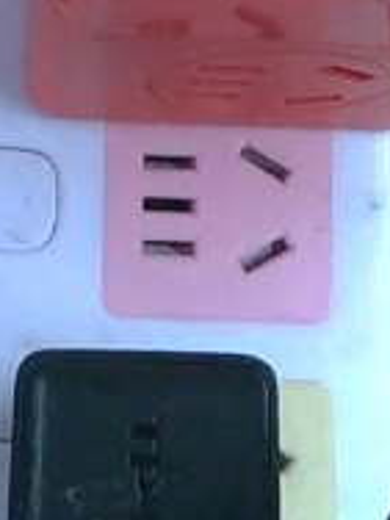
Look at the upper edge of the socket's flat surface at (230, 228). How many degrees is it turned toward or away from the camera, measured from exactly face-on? away from the camera by 7 degrees
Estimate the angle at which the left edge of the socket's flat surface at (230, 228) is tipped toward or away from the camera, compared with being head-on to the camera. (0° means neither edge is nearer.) toward the camera by 13 degrees
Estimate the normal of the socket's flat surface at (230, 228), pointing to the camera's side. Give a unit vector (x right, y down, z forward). (0.19, -0.08, -0.98)
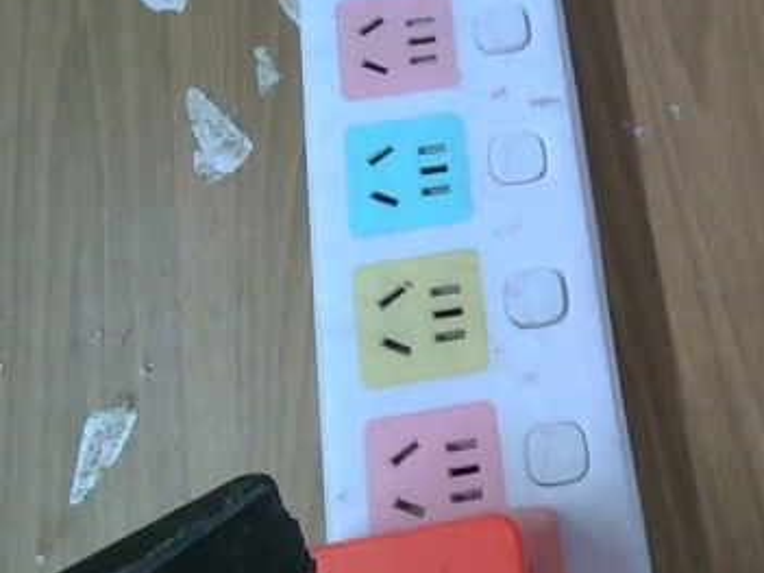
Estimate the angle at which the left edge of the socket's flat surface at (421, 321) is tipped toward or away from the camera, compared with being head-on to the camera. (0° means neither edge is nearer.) away from the camera by 13 degrees
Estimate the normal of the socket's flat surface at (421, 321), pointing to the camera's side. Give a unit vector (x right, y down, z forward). (-0.26, -0.24, -0.93)
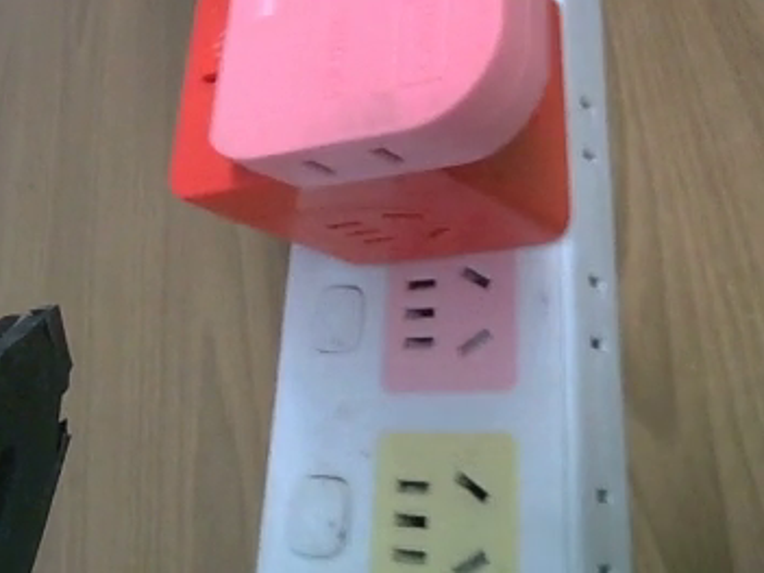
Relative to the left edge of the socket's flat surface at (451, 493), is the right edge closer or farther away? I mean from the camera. closer
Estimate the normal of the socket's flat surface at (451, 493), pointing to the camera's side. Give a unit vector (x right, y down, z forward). (-0.57, -0.19, -0.80)
